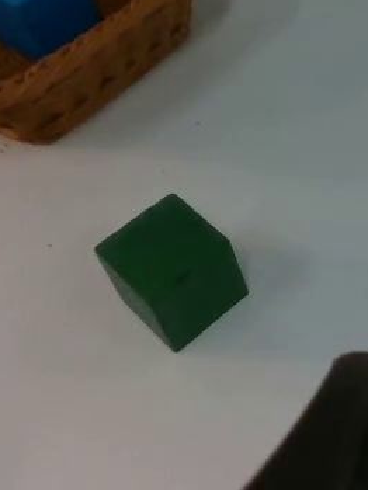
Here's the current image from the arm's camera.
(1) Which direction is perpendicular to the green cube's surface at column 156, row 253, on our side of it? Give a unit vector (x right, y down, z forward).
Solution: [-0.24, -0.58, -0.78]
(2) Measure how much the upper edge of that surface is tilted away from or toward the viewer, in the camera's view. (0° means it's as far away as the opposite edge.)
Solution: Away by 36 degrees
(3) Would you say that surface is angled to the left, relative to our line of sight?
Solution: Yes
